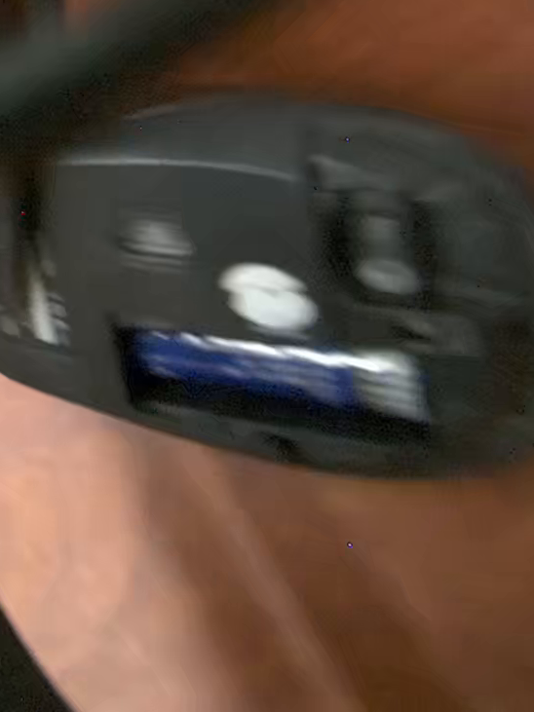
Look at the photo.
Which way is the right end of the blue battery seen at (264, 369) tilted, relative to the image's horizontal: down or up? down
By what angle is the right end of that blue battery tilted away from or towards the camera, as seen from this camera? towards the camera by 1 deg
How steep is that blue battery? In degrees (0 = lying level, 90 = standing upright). 8 deg
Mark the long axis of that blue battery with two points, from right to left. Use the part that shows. (426, 393) and (133, 349)
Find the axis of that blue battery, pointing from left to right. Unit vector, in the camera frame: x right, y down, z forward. x=1.00, y=0.05, z=-0.01
